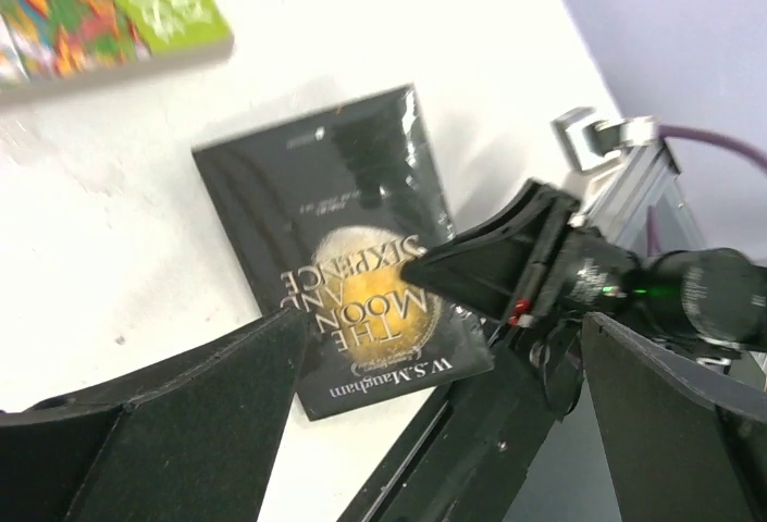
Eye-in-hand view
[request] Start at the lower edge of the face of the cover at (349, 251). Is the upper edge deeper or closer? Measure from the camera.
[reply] closer
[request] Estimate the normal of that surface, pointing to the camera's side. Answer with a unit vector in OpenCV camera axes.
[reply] [0.01, 0.22, -0.97]
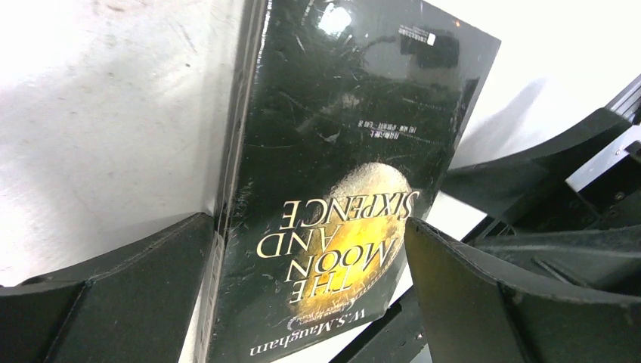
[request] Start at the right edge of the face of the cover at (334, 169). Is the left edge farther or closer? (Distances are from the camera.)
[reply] closer
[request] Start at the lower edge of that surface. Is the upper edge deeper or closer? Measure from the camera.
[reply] closer
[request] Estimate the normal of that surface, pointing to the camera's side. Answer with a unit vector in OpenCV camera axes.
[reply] [0.54, 0.41, -0.74]
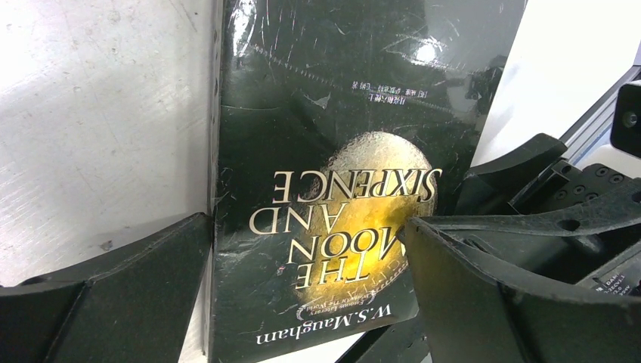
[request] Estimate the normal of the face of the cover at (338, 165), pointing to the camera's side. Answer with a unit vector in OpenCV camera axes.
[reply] [0.43, 0.38, -0.82]
